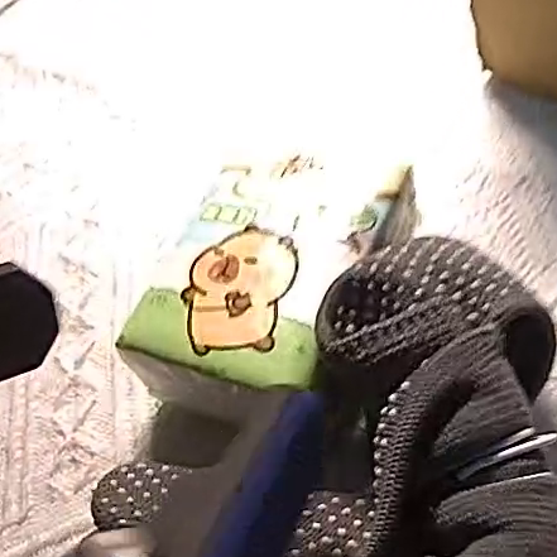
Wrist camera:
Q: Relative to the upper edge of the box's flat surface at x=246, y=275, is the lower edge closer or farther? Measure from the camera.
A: closer
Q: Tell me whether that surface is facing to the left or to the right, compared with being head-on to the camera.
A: left
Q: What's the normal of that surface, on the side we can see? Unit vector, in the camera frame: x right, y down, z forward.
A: [-0.28, -0.58, -0.77]
